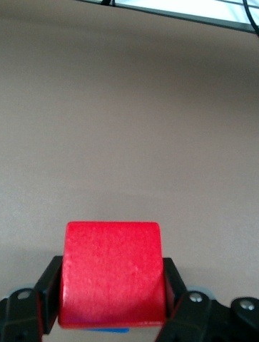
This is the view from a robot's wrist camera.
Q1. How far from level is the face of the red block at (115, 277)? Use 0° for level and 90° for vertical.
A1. 8°

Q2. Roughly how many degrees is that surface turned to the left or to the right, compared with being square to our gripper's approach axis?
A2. 6° right

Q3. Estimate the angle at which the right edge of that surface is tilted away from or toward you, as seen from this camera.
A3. 2° away

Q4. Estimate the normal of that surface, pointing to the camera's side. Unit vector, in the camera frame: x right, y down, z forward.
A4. (0.08, -0.45, -0.89)

